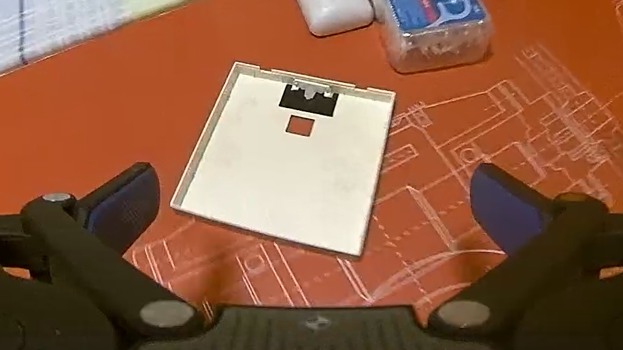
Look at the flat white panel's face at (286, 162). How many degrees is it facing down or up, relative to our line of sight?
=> Up by 28 degrees
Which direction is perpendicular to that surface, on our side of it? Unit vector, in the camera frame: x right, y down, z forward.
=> (-0.04, -0.45, -0.89)
